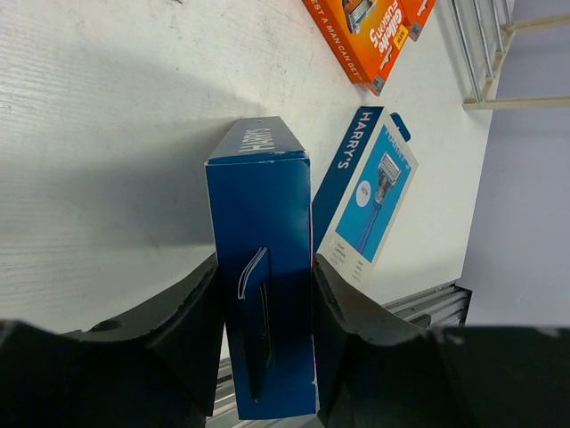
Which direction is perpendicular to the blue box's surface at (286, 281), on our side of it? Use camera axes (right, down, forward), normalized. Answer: (0.05, 0.30, -0.95)
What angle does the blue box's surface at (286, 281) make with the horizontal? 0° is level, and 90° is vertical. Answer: 41°
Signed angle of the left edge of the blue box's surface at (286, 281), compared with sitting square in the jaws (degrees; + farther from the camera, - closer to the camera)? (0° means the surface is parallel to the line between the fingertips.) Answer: -3
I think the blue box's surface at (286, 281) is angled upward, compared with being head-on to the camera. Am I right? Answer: no
